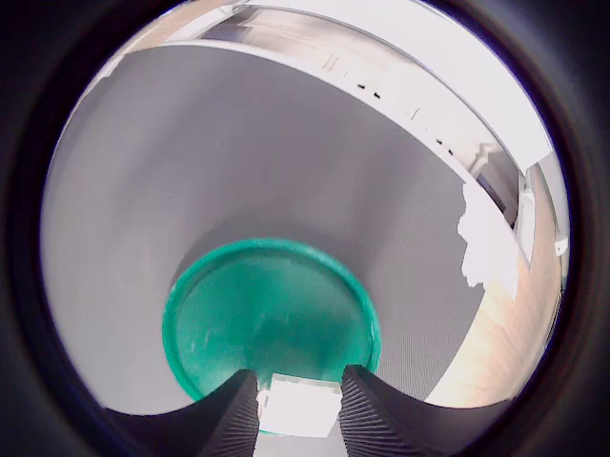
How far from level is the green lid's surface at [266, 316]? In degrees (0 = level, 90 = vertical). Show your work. Normal (right, down, forward): [0.14, -0.09, -0.99]
Up: [0.15, -0.10, -0.98]
Result: 1°
